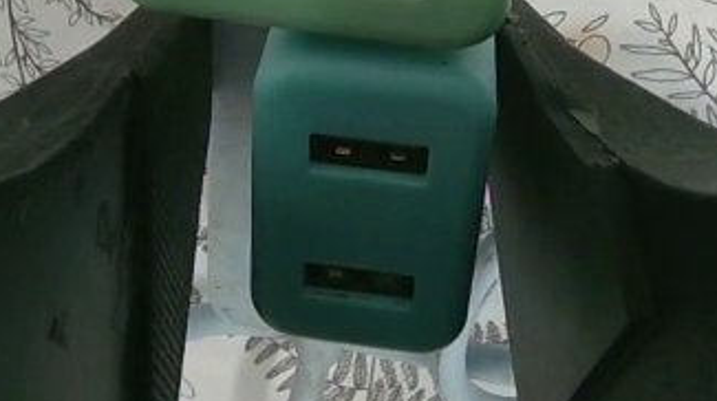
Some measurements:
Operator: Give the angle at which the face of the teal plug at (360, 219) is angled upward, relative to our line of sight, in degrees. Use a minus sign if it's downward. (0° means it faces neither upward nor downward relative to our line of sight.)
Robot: -43
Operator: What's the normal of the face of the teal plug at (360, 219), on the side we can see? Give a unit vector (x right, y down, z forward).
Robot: (-0.09, 0.67, -0.74)
